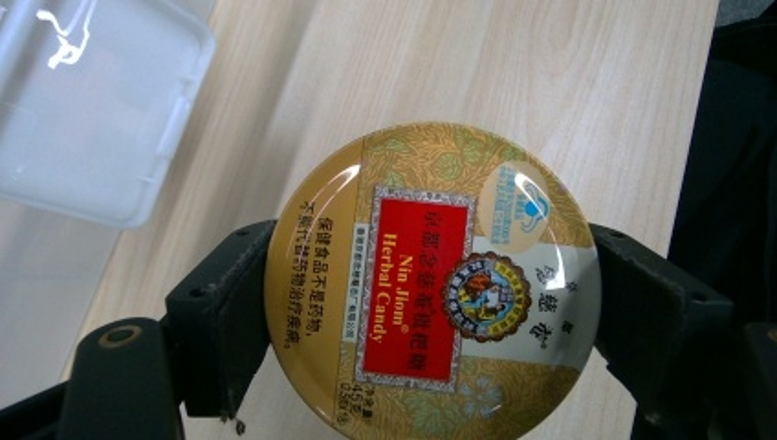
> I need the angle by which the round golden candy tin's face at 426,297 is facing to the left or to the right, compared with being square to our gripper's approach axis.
2 deg left.
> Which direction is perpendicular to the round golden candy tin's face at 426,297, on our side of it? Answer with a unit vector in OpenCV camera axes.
(-0.04, -0.03, -1.00)
